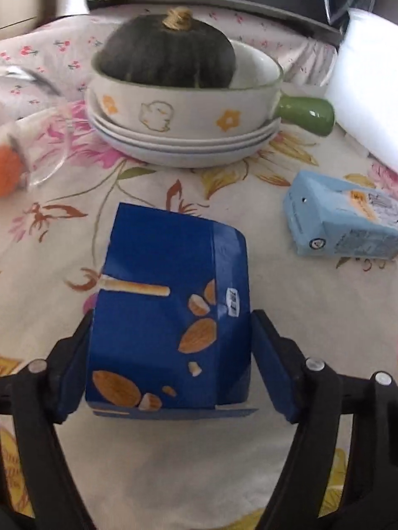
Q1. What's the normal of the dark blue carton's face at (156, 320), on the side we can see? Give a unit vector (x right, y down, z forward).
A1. (0.29, -0.47, -0.83)

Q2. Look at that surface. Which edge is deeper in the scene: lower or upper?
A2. The upper edge

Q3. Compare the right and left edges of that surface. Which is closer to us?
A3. The left edge

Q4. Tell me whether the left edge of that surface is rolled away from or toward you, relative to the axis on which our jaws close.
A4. Toward me

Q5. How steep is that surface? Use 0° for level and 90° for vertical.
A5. 8°

